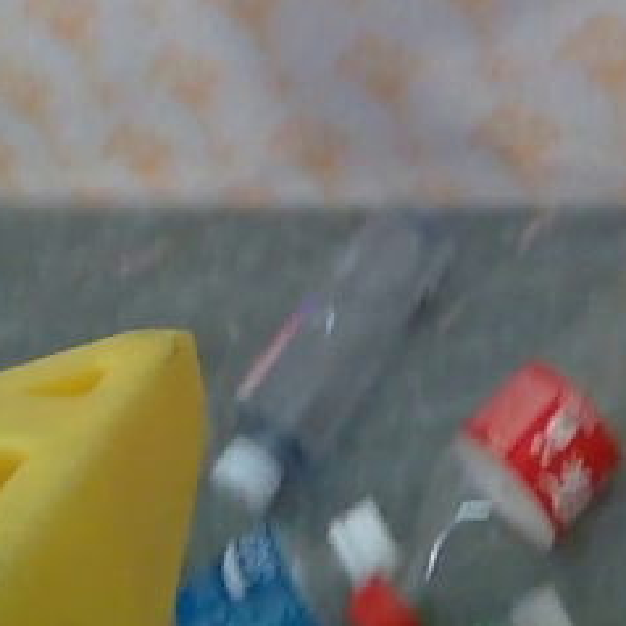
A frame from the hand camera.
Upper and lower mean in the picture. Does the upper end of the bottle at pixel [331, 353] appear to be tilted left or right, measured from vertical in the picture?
right

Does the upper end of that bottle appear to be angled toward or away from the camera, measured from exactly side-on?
away

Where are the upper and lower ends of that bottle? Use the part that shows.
[423, 217] and [231, 504]

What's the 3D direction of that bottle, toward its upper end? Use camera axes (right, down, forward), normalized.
[0.52, -0.72, 0.45]

